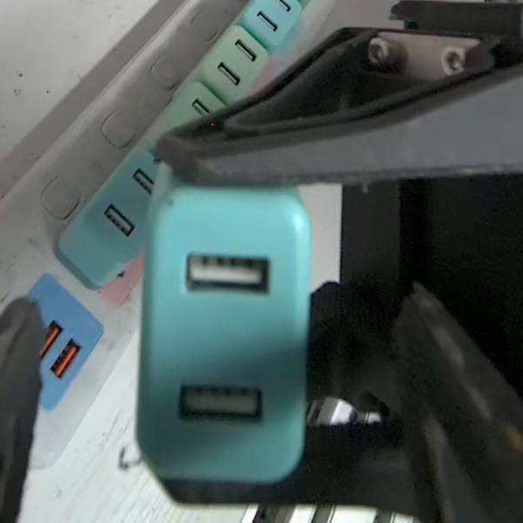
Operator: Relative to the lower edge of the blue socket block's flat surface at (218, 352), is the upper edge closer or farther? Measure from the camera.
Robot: closer
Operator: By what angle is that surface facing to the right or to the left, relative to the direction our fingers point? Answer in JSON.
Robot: {"direction": "left", "degrees": 3}
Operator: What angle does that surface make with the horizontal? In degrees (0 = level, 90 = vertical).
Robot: 44°
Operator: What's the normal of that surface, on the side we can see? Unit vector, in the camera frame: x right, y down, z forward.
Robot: [0.03, 0.37, -0.93]
